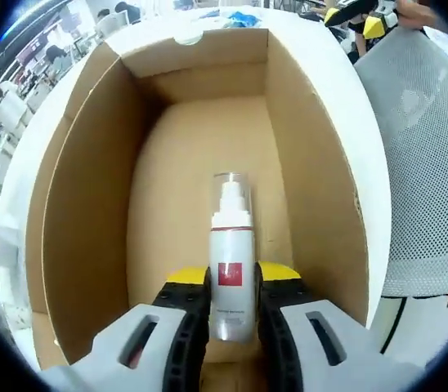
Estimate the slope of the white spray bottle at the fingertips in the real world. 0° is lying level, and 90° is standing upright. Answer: 8°
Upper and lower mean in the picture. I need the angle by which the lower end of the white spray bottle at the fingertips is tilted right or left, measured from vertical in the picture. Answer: 1° right
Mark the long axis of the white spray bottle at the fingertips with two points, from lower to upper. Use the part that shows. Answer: (232, 342) and (230, 173)
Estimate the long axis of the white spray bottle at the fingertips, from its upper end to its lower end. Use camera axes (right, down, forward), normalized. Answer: (-0.01, 0.90, -0.44)
